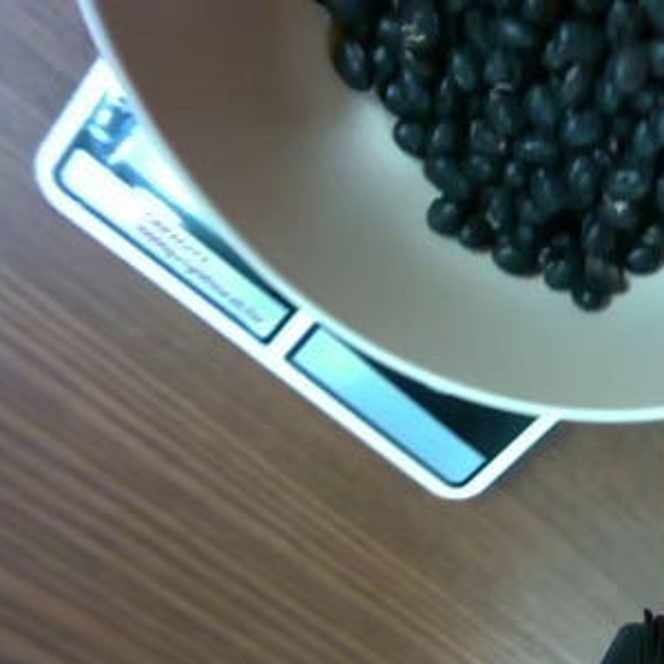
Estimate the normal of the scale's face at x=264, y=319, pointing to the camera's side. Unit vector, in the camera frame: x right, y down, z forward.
[-0.36, 0.35, -0.86]

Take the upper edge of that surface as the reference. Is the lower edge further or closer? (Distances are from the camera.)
Further.

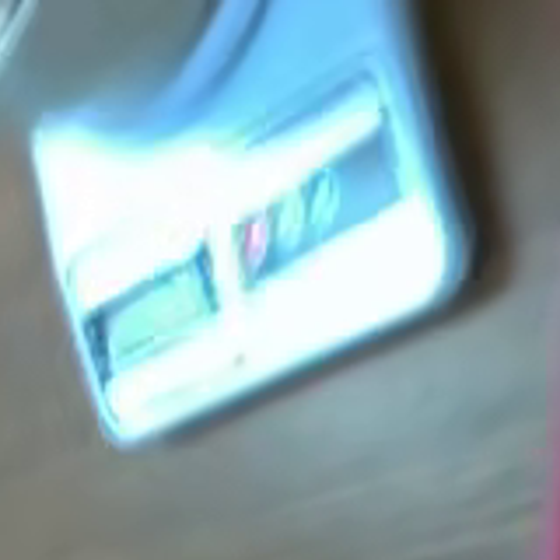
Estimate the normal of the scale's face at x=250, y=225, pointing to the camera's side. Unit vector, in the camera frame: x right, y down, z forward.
[-0.68, 0.01, -0.74]

